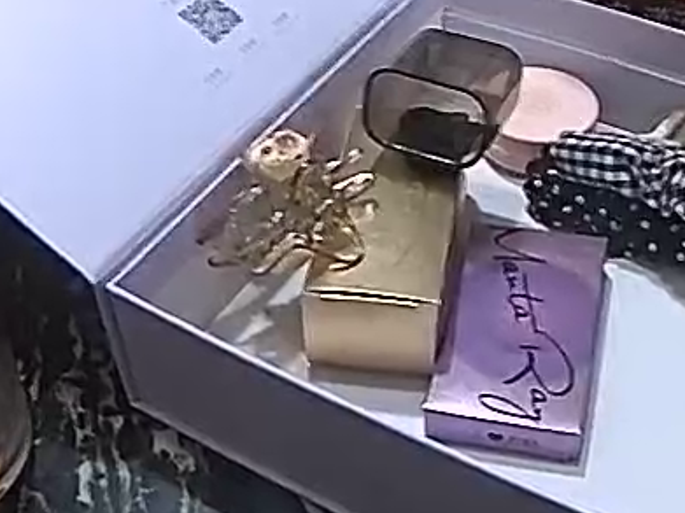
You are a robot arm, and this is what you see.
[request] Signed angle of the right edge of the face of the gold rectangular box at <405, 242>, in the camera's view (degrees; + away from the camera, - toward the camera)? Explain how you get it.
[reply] Normal (right, down, forward): [0.02, -0.70, -0.72]
Result: 5
